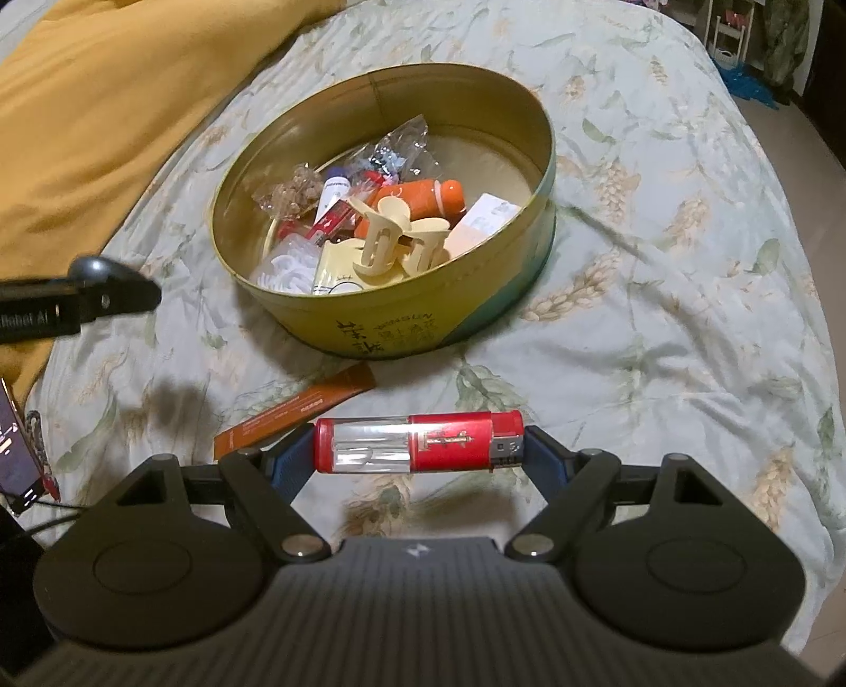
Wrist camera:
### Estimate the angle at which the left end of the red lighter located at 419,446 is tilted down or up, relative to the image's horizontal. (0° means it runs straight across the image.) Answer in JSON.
{"direction": "down", "degrees": 3}

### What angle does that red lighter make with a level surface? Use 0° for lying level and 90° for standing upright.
9 degrees

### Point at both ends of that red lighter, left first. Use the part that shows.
313,448 and 524,438

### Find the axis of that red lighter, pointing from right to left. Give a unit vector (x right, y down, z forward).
x=-1.00, y=0.05, z=-0.01

